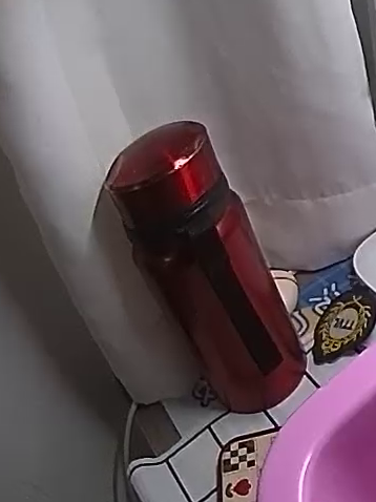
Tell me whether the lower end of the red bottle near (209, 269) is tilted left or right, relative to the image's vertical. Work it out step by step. Ends: lower (286, 397); upper (142, 135)
Result: Right.
